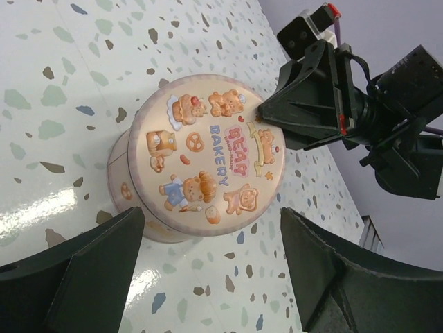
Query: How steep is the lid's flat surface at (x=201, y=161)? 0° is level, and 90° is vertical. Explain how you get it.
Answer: Normal (right, down, forward): (0.40, -0.12, -0.91)
Up: (0.69, -0.31, -0.66)
Result: 25°
